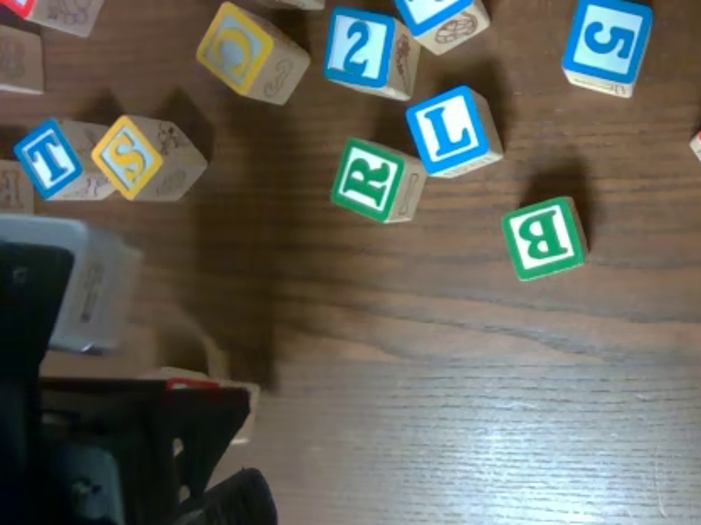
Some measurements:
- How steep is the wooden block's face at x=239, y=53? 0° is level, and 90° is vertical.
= 2°.
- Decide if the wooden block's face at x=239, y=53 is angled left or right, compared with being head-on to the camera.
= Left.
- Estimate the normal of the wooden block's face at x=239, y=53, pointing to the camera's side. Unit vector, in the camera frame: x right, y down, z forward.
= (-0.46, 0.14, -0.88)
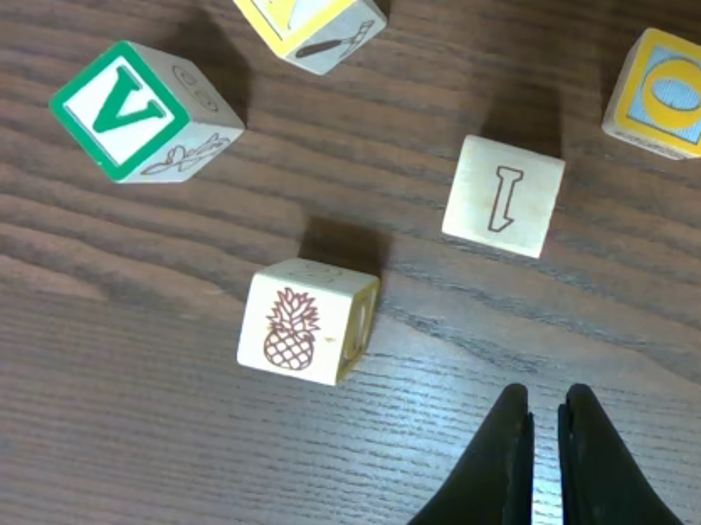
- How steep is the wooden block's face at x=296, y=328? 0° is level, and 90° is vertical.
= 1°.
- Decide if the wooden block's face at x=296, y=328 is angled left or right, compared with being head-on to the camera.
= Left.
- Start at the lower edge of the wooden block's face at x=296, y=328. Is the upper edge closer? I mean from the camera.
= Yep.
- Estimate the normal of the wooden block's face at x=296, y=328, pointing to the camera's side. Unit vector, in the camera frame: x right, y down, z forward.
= (-0.31, 0.16, -0.94)
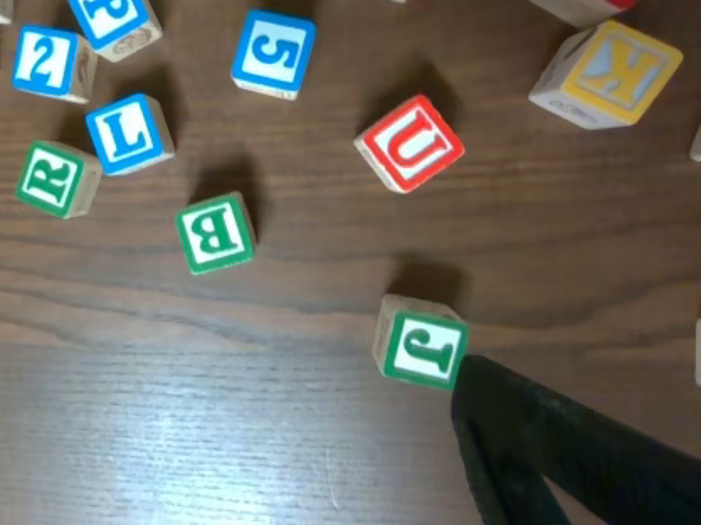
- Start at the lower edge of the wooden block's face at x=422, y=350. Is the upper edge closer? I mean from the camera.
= Yep.
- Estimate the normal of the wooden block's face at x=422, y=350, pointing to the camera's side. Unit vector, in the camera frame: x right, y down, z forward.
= (0.11, 0.17, -0.98)
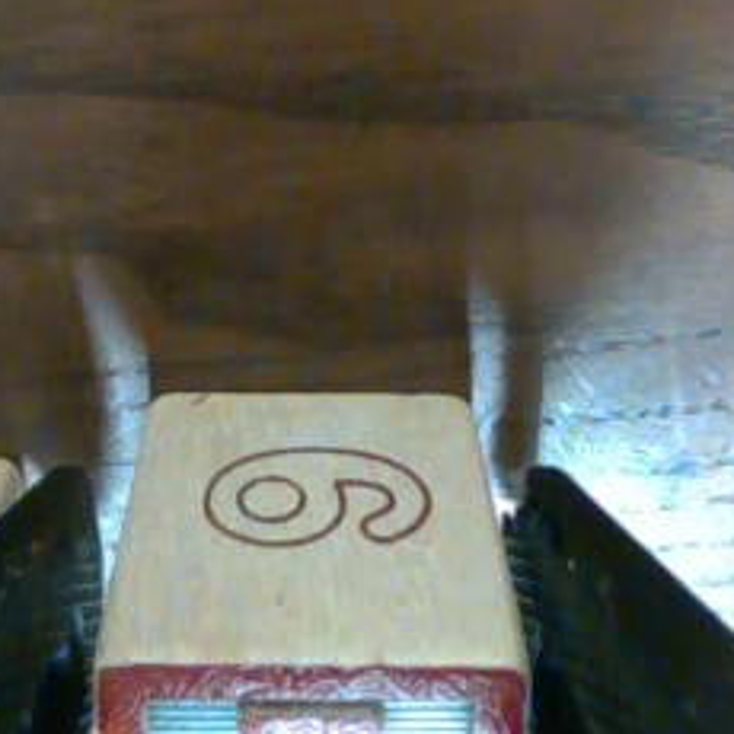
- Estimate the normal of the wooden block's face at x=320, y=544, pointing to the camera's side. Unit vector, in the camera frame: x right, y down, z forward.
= (0.04, -0.83, -0.56)
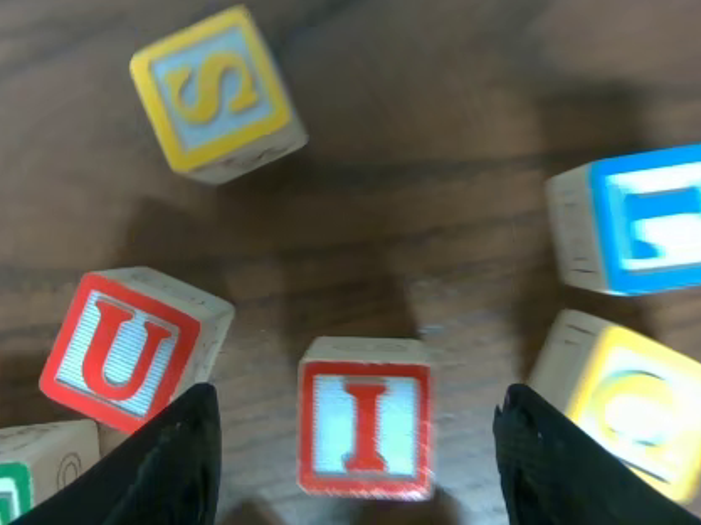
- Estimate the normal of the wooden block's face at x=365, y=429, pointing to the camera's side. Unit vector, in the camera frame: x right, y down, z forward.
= (-0.05, 0.04, -1.00)
